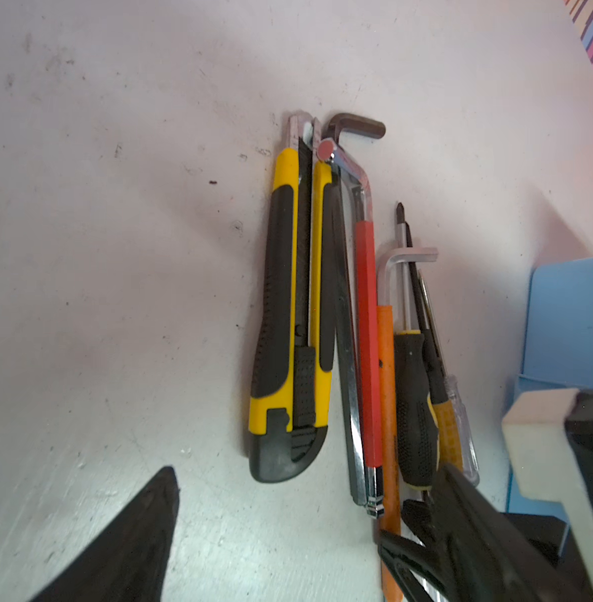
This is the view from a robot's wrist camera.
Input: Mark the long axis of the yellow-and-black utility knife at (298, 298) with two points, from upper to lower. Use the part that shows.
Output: (309, 113) and (286, 483)
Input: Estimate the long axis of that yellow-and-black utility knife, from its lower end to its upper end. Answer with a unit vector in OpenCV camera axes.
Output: [0.06, -0.99, 0.13]
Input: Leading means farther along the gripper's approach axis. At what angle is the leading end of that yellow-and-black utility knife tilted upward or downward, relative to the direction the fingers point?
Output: upward by 55°
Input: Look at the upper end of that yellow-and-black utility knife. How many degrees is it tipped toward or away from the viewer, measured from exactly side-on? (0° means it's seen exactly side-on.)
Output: away from the viewer by 10°
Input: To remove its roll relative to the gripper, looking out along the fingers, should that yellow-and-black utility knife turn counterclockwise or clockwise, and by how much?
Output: turn it counterclockwise by 5°
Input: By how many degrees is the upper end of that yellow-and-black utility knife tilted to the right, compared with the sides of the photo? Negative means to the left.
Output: 3
